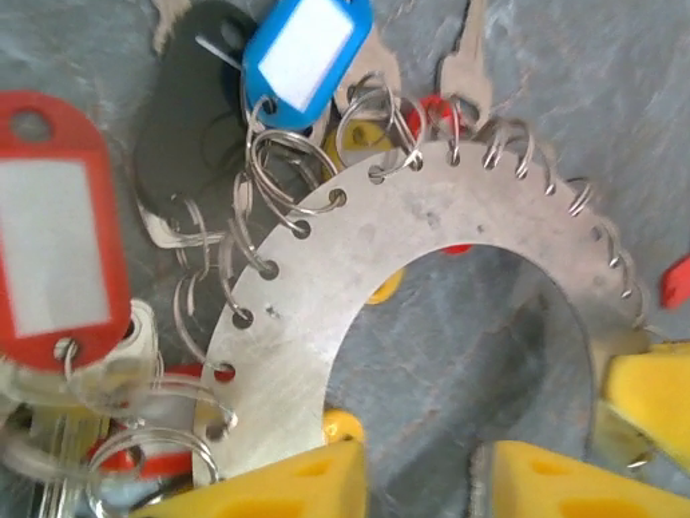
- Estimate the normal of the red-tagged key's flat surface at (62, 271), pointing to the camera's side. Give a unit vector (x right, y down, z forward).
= (0.56, -0.01, -0.83)
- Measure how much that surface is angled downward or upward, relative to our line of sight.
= Down by 1 degree
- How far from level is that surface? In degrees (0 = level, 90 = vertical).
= 3 degrees
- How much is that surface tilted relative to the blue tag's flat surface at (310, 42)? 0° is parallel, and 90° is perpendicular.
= 3 degrees
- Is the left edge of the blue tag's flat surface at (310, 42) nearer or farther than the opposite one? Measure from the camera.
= Nearer
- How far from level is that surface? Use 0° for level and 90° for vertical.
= 2 degrees
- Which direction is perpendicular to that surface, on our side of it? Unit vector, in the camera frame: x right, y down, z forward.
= (0.60, 0.02, -0.80)
